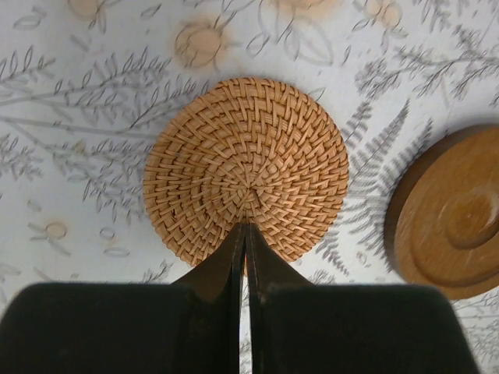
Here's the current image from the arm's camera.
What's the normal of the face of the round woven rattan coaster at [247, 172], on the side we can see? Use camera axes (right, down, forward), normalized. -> [0.17, 0.24, -0.95]
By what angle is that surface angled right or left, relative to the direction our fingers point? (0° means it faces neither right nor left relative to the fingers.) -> 12° right.
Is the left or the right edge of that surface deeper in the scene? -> Right.
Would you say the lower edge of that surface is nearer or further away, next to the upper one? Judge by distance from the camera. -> Further away.
